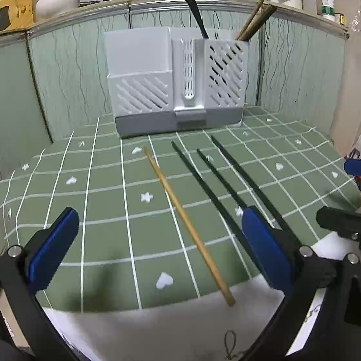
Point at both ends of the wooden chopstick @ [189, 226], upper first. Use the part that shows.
[145, 147] and [234, 304]
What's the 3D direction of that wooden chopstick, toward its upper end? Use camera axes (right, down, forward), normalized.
x=-0.42, y=-0.64, z=0.65
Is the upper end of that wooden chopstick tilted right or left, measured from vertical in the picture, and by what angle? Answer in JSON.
{"direction": "left", "degrees": 30}
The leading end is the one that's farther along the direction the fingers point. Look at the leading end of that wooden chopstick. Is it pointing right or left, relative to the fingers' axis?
left
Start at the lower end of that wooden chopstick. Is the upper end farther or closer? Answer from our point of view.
farther
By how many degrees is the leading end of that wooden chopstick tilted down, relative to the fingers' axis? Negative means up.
-20
